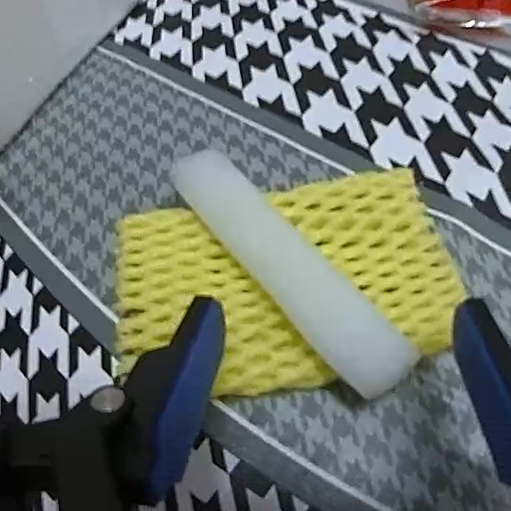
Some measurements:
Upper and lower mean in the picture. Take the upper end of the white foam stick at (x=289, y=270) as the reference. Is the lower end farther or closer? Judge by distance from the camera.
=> closer
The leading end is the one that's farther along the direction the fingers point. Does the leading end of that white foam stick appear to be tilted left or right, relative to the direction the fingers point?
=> left
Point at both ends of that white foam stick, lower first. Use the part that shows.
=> (x=398, y=381) and (x=185, y=154)
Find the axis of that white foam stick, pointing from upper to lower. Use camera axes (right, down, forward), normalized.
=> [0.57, 0.64, -0.52]
